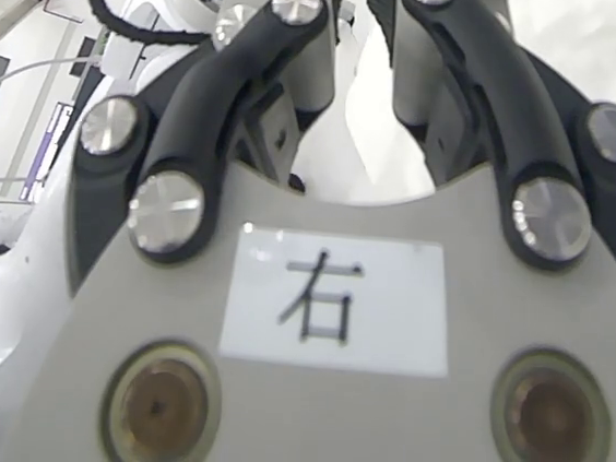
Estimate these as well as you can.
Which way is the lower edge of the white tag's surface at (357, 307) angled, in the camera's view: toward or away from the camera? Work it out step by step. Normal (right, down, forward): (-0.03, -0.38, -0.93)
Result: toward the camera
